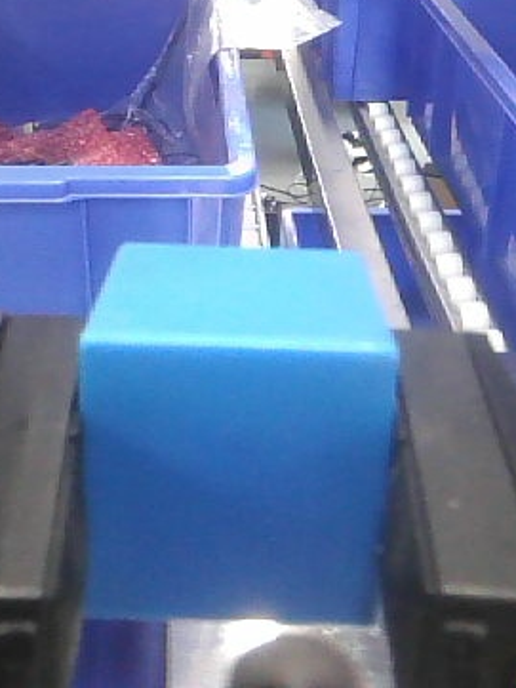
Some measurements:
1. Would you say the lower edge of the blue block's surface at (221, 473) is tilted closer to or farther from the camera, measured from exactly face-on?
Farther from the camera
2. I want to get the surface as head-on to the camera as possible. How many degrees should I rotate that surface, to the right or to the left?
Turn it 1° to the left
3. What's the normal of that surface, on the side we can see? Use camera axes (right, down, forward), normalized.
x=0.05, y=0.58, z=-0.81
